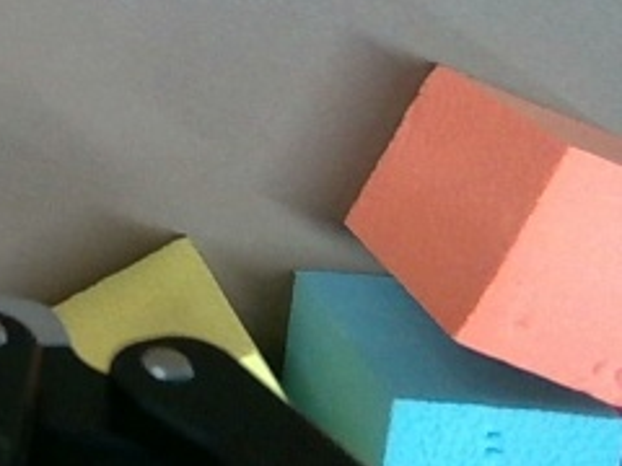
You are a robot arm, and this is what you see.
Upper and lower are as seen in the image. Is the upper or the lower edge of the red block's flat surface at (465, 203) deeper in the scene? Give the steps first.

Normal (right, down, forward): (-0.80, -0.31, -0.52)
Result: upper

